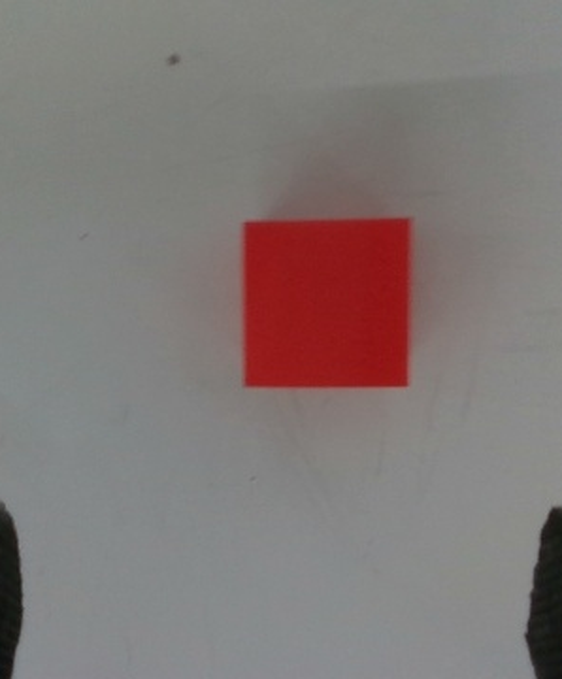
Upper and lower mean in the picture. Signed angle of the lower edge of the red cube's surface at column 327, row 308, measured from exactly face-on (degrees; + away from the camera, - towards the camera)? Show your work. Normal (right, down, forward): (-0.04, 0.09, -1.00)
Result: 3
